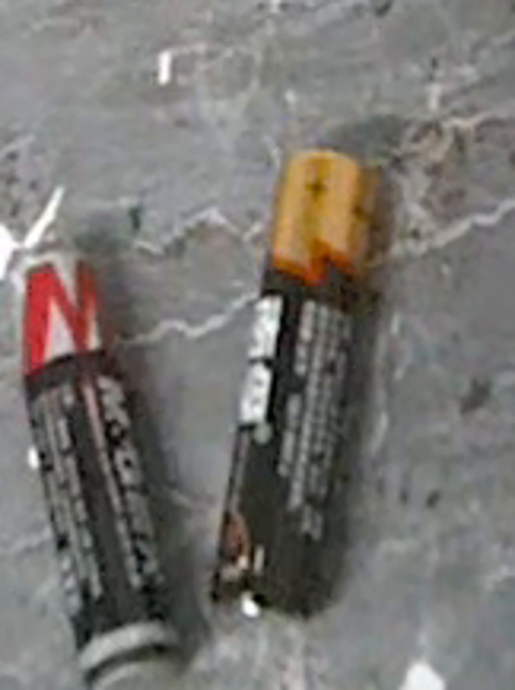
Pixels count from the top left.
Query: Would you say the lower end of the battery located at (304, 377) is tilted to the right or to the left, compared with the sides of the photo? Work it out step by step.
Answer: Ends: lower (269, 611); upper (337, 152)
Result: To the left.
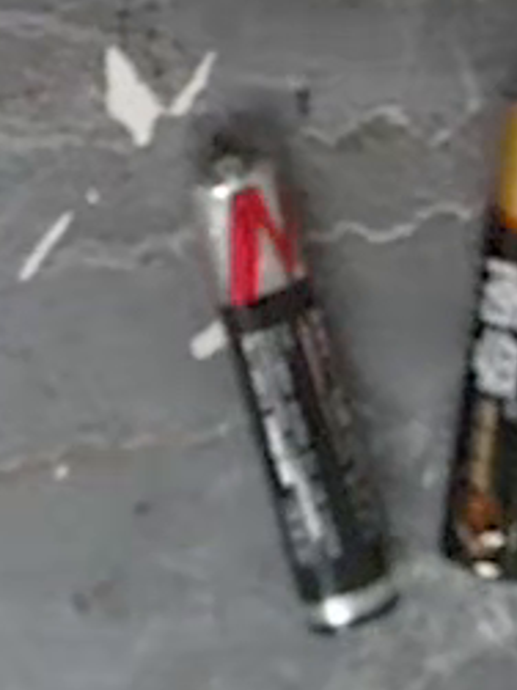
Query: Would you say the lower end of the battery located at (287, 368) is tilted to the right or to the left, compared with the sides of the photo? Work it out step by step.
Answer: Ends: lower (357, 625); upper (222, 132)
Result: To the right.
